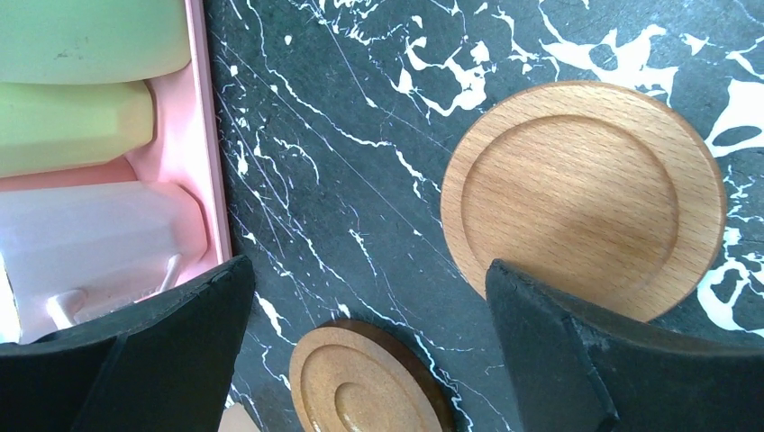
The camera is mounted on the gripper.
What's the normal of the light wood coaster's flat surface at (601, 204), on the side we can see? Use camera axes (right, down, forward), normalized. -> [-0.58, 0.22, -0.78]
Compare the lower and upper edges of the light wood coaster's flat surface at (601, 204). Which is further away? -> Lower
